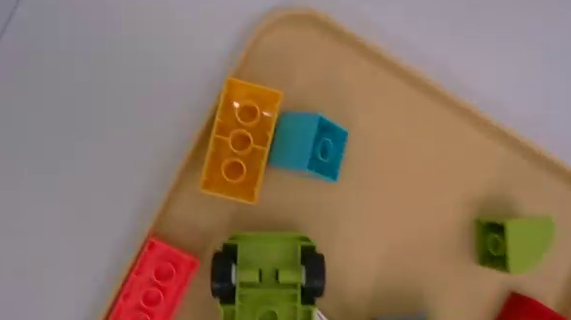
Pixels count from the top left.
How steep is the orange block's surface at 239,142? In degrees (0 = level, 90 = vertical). 1°.
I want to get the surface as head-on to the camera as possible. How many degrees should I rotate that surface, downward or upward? Turn it downward by 11°.
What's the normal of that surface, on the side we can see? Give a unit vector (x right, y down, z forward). x=0.02, y=-0.14, z=-0.99
